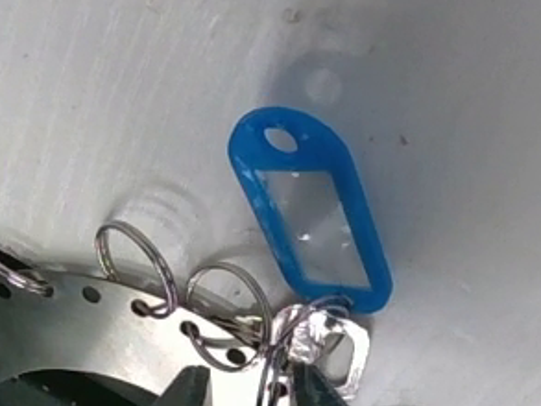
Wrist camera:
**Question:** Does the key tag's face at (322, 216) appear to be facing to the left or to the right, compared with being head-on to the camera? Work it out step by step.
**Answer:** Normal (right, down, forward): x=-0.29, y=0.46, z=-0.84
Result: left

